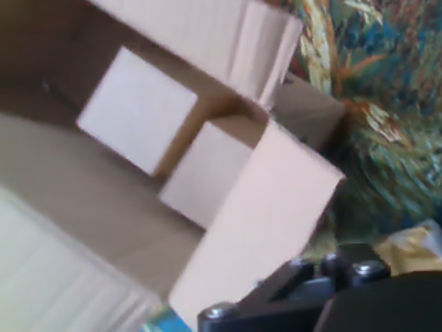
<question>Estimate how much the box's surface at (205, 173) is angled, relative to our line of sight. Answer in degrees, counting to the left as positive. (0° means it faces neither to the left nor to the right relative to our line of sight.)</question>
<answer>29</answer>
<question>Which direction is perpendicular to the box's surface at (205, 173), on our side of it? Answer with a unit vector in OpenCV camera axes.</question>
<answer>(-0.47, 0.06, -0.88)</answer>
